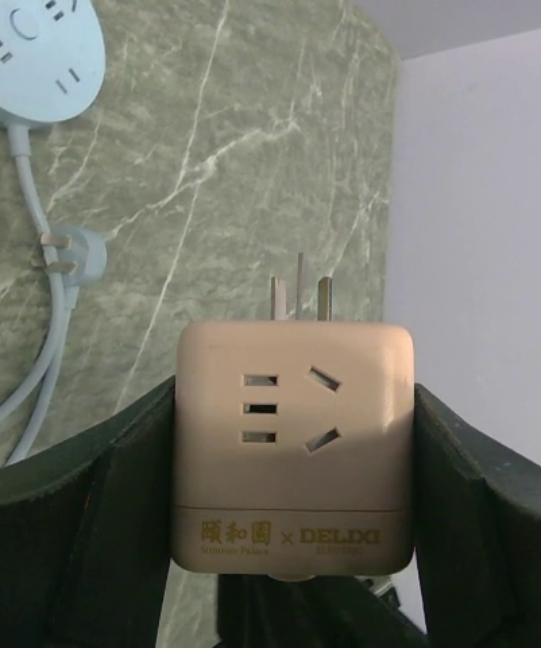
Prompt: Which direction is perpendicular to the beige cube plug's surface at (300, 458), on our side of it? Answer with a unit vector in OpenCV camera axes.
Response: x=-0.07, y=-0.13, z=-0.99

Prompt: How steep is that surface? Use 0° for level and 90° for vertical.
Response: 58 deg

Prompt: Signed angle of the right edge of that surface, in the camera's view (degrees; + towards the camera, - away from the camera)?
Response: 1

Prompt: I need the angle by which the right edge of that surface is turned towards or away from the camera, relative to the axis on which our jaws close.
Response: 2 deg away from the camera

